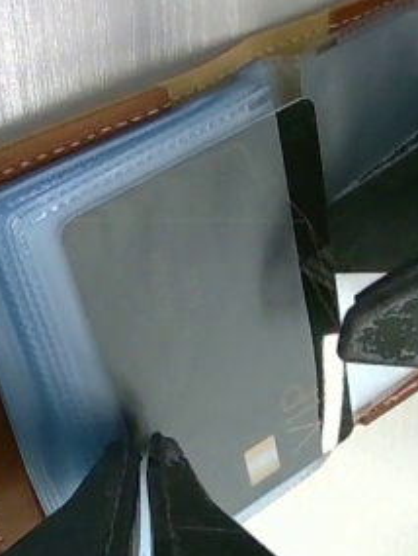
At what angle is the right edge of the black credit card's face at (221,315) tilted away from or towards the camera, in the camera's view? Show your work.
Normal (right, down, forward): [0.61, 0.30, -0.73]
Result: 41° away
